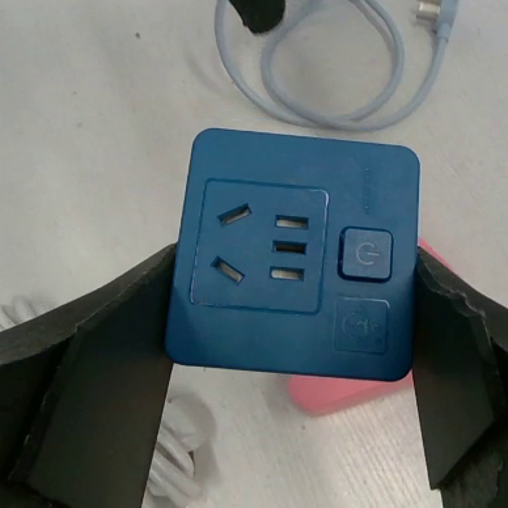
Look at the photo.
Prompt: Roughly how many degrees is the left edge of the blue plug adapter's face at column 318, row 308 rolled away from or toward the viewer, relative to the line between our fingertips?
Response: toward the viewer by 2°

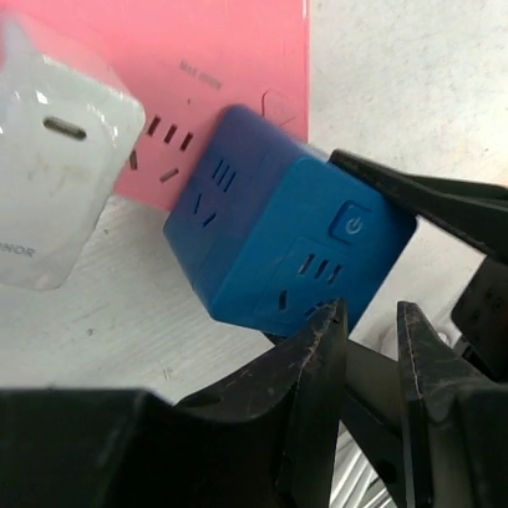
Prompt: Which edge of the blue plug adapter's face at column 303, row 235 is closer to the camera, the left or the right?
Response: the left edge

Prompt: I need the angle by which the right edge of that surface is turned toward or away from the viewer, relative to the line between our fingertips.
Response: away from the viewer by 33°

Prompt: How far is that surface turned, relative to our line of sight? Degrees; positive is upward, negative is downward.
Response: -26

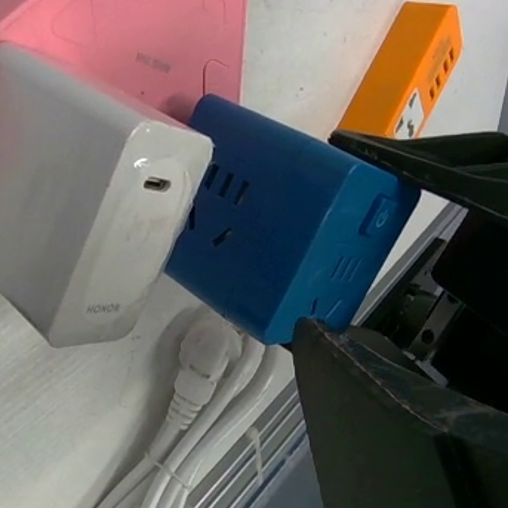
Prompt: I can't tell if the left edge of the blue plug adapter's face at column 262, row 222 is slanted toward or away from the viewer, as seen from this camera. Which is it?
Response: away from the viewer

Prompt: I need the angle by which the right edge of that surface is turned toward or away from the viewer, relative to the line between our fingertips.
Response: toward the viewer by 37°

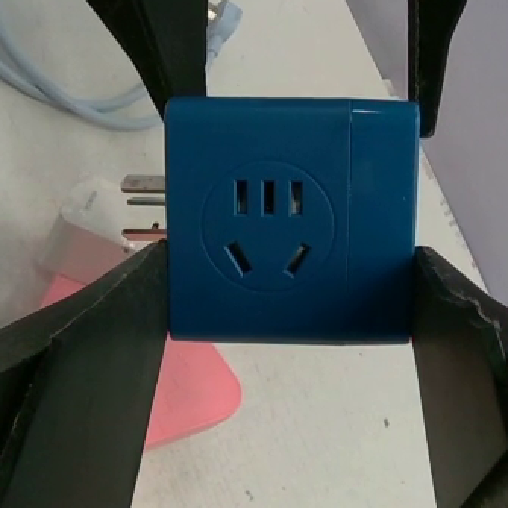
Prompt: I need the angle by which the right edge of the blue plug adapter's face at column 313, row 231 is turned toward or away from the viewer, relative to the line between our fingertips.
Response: away from the viewer by 1°

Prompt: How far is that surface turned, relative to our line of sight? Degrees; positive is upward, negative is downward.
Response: -9

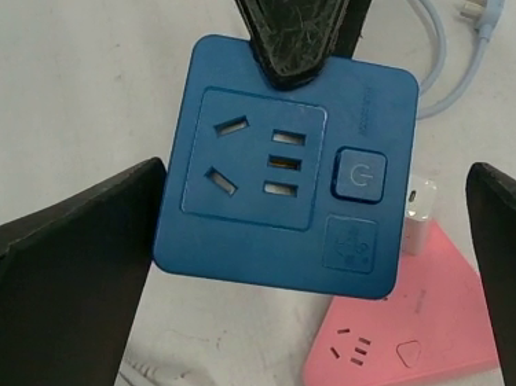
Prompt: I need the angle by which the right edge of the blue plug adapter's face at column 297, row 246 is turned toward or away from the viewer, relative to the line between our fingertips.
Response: away from the viewer by 7°

